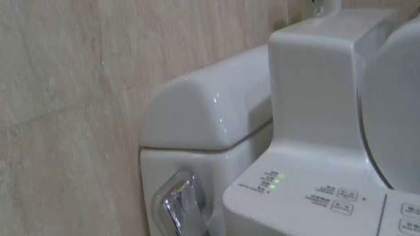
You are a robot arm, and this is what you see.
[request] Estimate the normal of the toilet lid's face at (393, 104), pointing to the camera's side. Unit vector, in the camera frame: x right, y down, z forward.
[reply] x=-0.66, y=0.22, z=-0.72
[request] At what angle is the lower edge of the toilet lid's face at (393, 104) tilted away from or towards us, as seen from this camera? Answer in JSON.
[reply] {"direction": "away", "degrees": 11}
